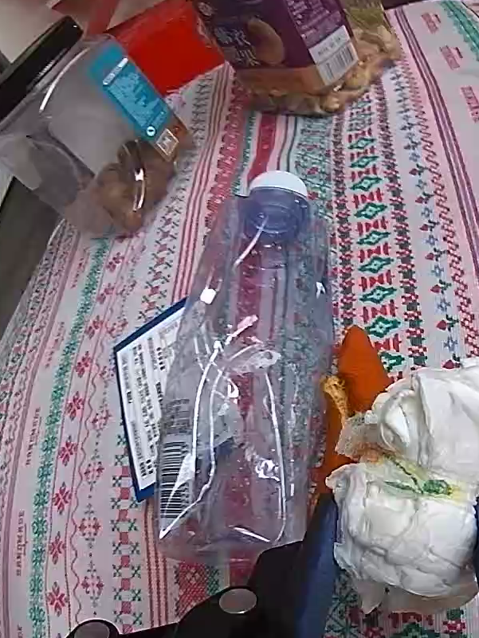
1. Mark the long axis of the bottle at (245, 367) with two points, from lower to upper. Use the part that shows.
(223, 565) and (286, 171)
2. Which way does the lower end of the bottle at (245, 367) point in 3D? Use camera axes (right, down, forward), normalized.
(-0.16, 0.79, -0.59)
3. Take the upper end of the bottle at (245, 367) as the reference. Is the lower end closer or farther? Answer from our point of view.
Closer
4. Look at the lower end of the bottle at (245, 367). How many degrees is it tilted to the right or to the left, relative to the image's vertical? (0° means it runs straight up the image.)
Left by 9 degrees
